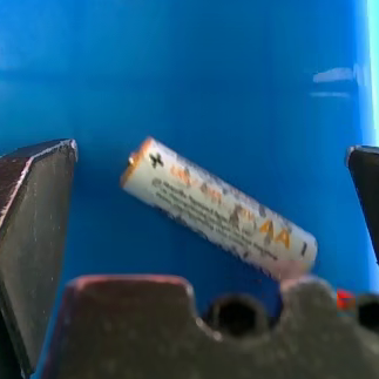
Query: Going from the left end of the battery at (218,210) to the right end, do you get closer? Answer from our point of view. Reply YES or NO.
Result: NO
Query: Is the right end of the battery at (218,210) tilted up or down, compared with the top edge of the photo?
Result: Down
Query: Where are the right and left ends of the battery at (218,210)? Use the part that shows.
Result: (312,267) and (129,156)
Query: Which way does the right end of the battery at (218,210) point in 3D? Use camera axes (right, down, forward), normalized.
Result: [0.82, 0.50, 0.28]
